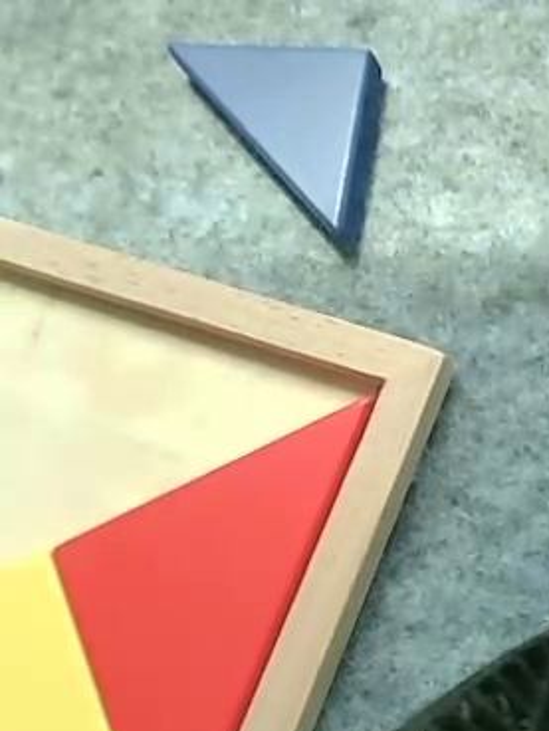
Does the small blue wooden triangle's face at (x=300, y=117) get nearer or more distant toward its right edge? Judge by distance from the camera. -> nearer
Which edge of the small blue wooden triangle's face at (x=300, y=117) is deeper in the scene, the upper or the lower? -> the upper edge
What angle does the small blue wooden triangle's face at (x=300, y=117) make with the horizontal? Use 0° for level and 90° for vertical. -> 1°
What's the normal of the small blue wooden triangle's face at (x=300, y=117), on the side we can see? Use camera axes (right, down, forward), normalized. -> x=-0.40, y=-0.35, z=-0.85
